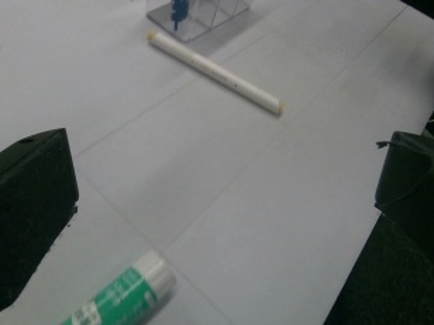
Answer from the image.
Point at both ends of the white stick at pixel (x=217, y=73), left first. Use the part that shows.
(x=148, y=34) and (x=283, y=110)
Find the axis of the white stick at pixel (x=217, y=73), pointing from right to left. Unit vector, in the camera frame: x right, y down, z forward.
x=-0.86, y=-0.51, z=0.05
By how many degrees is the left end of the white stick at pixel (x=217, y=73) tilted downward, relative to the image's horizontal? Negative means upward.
-29
